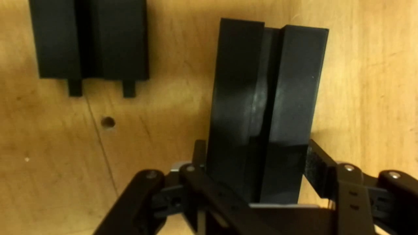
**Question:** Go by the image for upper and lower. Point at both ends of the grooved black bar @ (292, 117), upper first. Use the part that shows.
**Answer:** (306, 25) and (279, 206)

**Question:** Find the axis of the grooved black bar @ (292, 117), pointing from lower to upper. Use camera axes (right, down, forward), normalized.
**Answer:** x=0.07, y=-0.97, z=-0.22

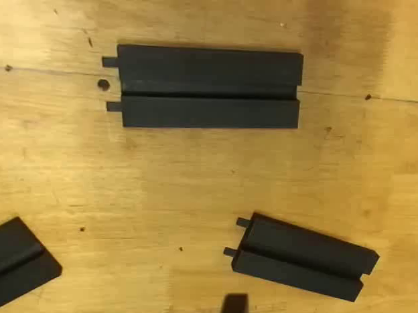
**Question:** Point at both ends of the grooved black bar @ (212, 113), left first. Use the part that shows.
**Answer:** (122, 111) and (298, 115)

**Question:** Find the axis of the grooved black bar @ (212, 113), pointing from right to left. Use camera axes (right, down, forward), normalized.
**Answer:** x=-0.99, y=0.02, z=-0.11

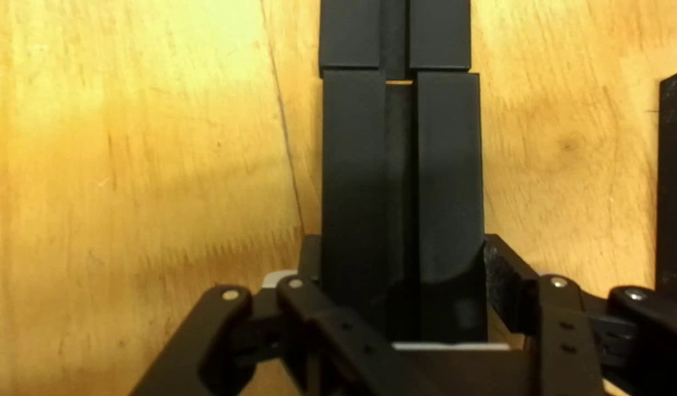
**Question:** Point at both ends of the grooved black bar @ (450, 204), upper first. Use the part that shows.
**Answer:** (444, 69) and (457, 342)

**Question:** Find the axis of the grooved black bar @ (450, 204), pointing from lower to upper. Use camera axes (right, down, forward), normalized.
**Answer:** x=-0.01, y=-0.99, z=0.13

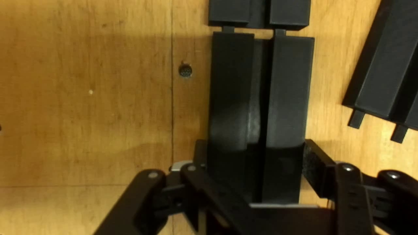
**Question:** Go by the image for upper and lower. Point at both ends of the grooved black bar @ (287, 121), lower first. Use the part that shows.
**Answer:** (280, 205) and (293, 36)

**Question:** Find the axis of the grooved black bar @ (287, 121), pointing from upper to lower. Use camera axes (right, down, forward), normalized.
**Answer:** x=-0.05, y=1.00, z=0.07

